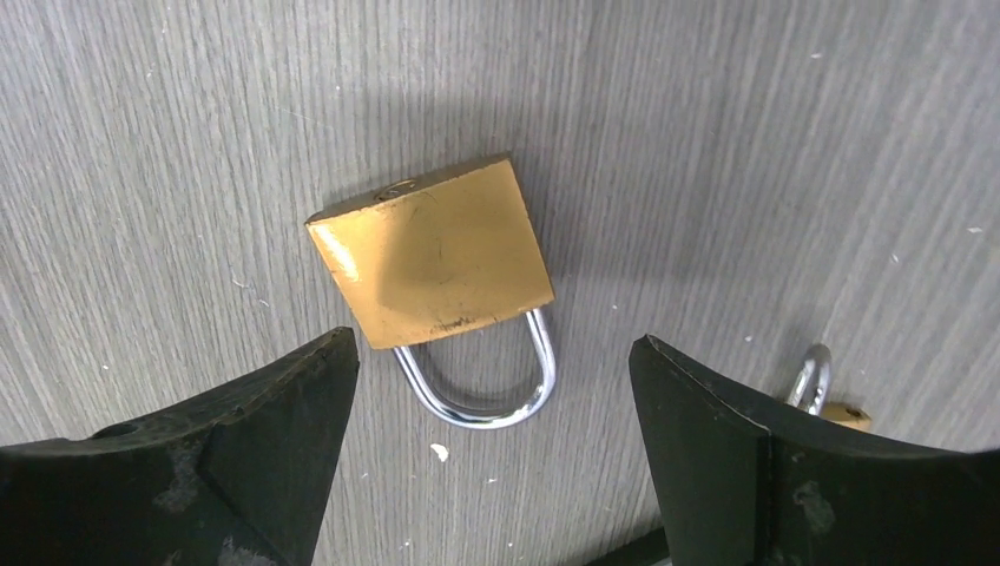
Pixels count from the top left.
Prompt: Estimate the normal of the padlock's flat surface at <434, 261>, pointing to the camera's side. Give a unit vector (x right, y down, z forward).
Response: [-0.02, 0.48, -0.88]

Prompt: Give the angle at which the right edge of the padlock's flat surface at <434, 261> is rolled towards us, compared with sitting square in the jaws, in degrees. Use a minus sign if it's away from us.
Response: 1

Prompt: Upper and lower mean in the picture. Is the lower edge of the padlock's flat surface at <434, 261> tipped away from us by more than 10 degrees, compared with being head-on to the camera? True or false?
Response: True

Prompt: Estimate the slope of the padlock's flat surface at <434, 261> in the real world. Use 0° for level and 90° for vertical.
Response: 1 degree

